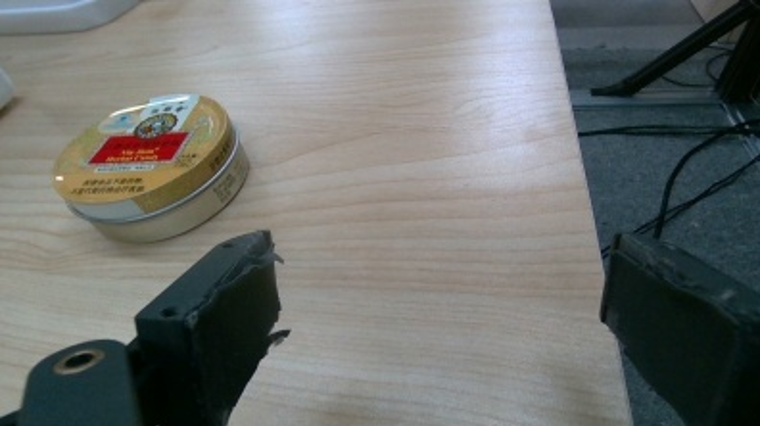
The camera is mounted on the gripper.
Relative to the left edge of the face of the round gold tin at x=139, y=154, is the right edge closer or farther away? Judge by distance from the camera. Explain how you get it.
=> Normal (right, down, forward): x=-0.14, y=-0.68, z=-0.72
Result: closer
